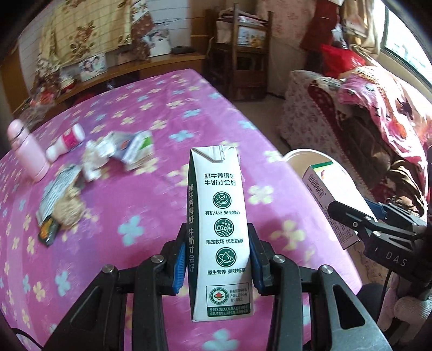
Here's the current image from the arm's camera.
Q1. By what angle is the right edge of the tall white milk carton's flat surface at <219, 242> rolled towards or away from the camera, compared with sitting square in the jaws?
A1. Away by 2 degrees

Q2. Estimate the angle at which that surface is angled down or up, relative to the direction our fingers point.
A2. Up by 41 degrees

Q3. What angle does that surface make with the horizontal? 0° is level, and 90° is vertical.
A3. 10 degrees

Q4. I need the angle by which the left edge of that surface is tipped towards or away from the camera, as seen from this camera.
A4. Towards by 5 degrees

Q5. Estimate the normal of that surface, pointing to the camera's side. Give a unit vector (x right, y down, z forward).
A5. x=0.06, y=-0.49, z=-0.87

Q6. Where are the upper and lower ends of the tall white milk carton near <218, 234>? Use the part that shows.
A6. <214, 145> and <221, 321>

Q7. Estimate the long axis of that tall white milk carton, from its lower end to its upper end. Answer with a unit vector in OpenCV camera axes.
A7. x=-0.04, y=-0.87, z=0.49

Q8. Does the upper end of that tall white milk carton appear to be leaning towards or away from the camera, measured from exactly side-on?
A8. Away

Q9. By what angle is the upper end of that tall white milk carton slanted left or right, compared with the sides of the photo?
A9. Left by 2 degrees

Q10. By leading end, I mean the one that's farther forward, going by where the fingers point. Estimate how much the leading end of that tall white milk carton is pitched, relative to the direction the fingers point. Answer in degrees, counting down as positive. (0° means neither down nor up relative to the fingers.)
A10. -49

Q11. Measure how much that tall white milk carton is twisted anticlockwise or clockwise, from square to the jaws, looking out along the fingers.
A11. Anticlockwise by 3 degrees

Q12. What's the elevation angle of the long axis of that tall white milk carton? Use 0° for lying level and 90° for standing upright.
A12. 10 degrees

